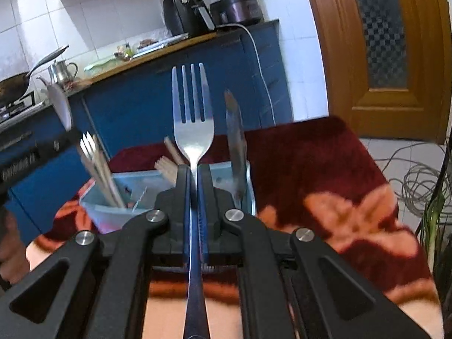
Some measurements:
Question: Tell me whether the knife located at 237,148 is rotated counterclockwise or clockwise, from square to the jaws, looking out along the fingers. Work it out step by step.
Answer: Ends: lower 242,207; upper 230,89
Axis, upper to lower (right, down, forward): x=0.11, y=0.85, z=0.51
Fingers: x=-0.14, y=-0.48, z=0.86
Result: CCW

